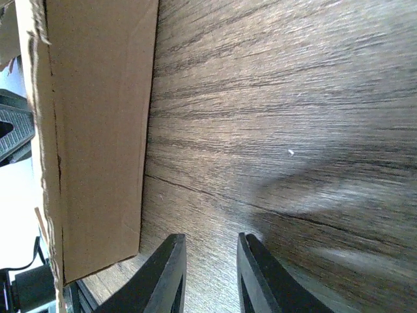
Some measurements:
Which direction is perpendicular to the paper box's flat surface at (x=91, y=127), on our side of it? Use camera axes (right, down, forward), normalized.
[0.70, 0.34, -0.63]
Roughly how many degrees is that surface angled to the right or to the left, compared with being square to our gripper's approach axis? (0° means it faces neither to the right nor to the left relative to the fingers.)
right by 45°
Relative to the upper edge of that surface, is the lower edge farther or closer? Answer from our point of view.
farther
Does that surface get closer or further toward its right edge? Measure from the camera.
further
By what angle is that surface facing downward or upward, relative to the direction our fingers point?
down by 3°
